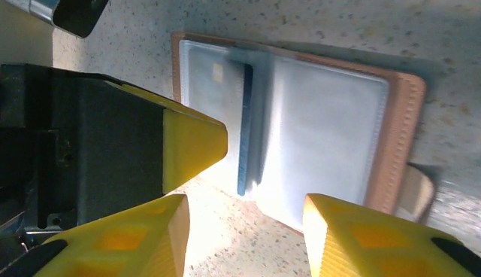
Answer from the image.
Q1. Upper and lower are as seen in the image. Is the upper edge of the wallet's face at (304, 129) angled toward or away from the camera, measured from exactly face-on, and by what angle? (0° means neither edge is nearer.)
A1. Toward by 21°

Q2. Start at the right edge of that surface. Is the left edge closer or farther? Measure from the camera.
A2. Farther

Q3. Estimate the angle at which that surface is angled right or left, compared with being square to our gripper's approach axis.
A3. Left by 39°

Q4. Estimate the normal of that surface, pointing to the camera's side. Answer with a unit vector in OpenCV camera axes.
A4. (-0.64, 0.34, -0.69)

